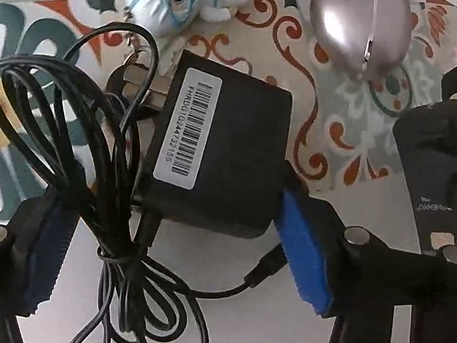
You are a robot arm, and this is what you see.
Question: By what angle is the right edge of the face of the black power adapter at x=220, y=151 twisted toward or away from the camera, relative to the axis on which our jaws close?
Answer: Away from the camera by 7°

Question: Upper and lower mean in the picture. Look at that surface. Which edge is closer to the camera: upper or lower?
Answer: The lower edge

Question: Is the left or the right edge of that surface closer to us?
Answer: The left edge

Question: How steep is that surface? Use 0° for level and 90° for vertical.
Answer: 6°

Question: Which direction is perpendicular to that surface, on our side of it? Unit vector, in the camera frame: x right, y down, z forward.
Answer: [0.28, -0.16, -0.95]

